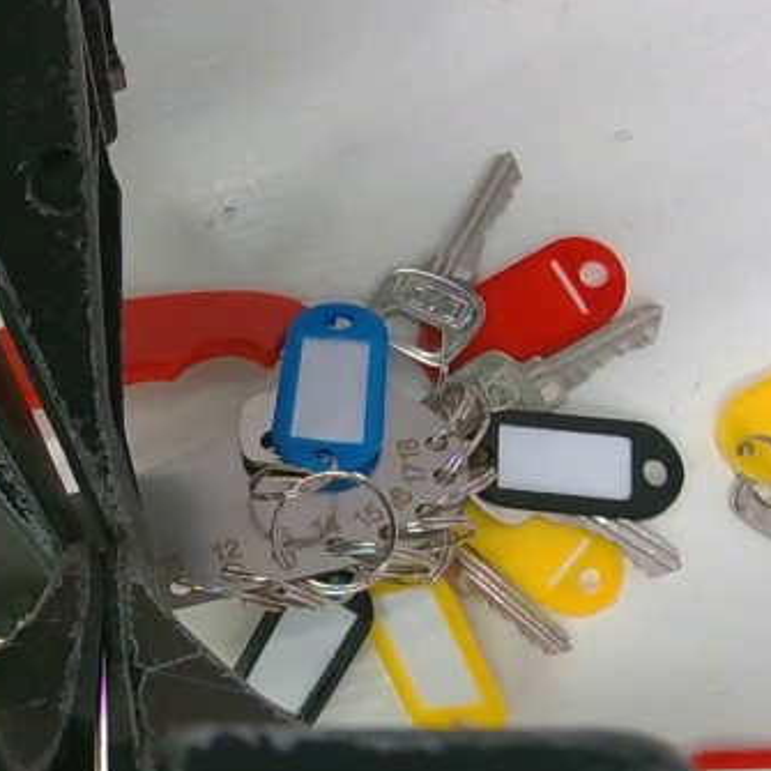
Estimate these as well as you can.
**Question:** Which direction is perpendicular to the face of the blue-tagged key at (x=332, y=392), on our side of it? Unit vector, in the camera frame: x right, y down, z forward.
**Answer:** x=0.15, y=-0.51, z=-0.85

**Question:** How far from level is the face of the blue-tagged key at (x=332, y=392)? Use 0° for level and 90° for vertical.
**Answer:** 24 degrees

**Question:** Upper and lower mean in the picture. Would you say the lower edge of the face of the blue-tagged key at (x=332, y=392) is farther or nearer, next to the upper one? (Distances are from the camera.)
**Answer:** Nearer

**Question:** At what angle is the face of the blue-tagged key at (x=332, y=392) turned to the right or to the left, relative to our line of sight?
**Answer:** 7 degrees right

